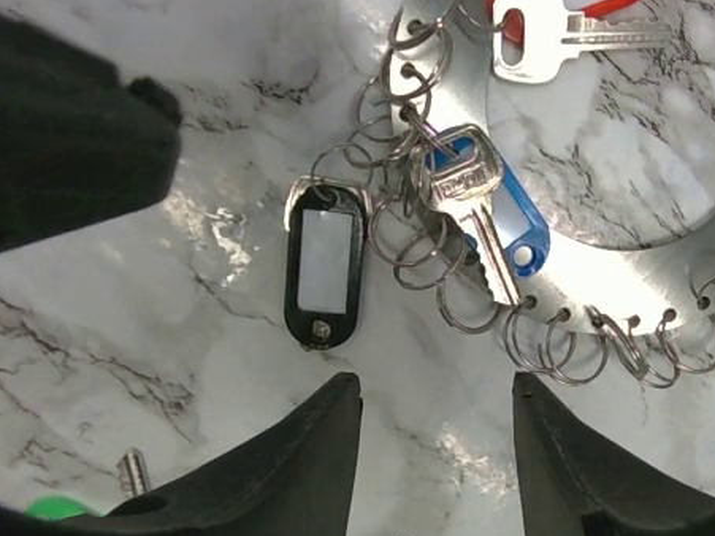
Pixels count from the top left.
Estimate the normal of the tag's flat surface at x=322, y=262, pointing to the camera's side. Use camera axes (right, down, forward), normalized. [-0.06, 0.15, -0.99]
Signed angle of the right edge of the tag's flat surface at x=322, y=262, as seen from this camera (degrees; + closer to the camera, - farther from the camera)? 7
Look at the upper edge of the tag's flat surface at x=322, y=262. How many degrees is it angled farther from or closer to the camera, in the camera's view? 8 deg closer
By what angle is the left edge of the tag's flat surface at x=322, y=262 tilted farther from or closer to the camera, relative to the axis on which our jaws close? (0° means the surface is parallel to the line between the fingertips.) 5 deg closer
